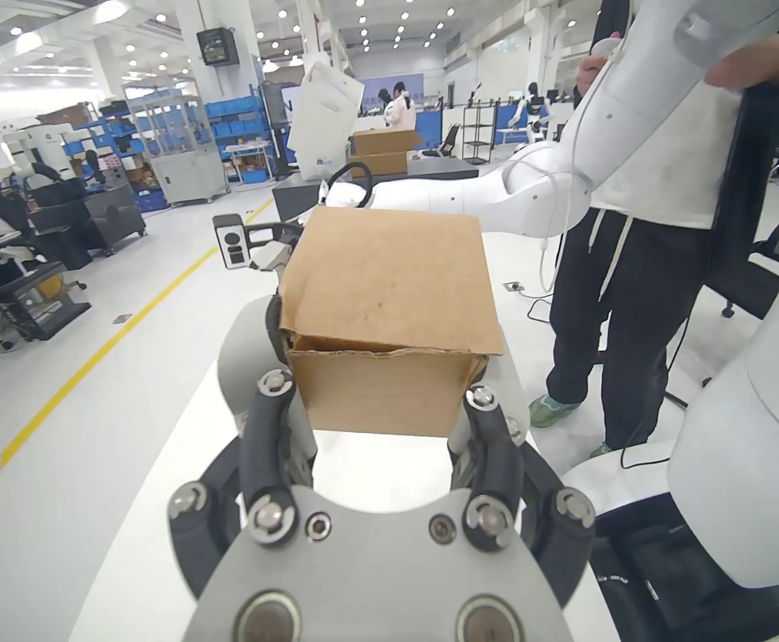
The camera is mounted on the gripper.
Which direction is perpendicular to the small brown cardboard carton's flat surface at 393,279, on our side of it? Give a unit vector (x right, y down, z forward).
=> [0.04, -0.60, -0.80]
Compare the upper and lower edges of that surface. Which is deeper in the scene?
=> upper
